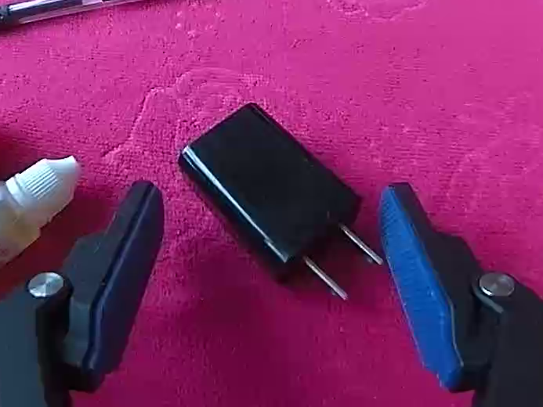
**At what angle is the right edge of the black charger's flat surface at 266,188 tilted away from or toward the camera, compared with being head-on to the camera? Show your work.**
Normal (right, down, forward): x=-0.05, y=-0.38, z=-0.93
Result: toward by 4°

